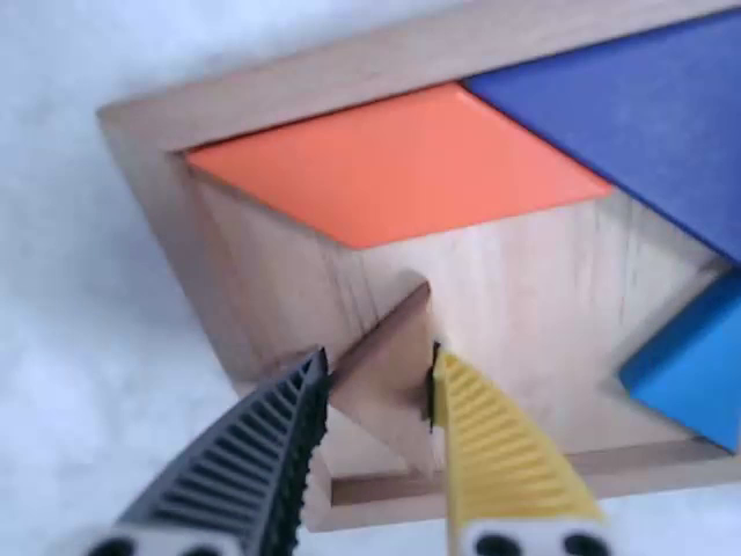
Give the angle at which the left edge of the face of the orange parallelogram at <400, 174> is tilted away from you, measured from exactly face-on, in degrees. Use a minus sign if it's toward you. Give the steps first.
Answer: Normal (right, down, forward): [-0.05, 0.52, -0.86]
Result: 0
